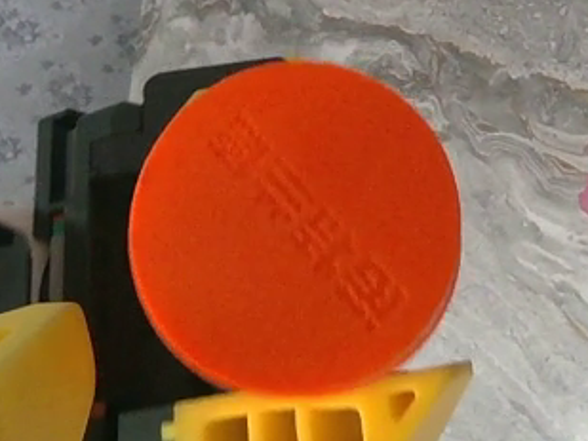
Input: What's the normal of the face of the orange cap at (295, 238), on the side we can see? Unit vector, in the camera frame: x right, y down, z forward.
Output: [-0.07, -0.13, -0.99]
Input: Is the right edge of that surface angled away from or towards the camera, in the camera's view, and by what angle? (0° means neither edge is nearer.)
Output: 4 degrees towards.
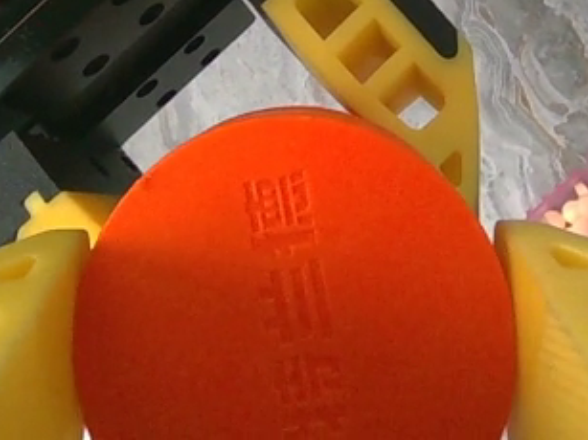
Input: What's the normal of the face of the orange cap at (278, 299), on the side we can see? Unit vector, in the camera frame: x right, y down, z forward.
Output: [-0.03, 0.09, -1.00]
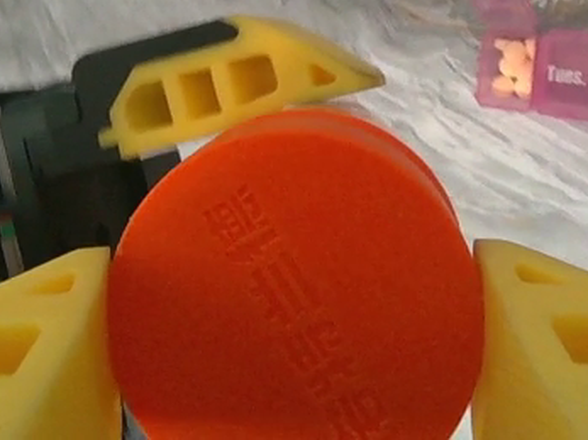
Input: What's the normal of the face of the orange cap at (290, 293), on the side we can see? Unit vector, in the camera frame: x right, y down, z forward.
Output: [-0.09, 0.29, -0.95]
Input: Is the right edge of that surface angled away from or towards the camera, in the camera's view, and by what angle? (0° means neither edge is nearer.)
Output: 6 degrees towards.
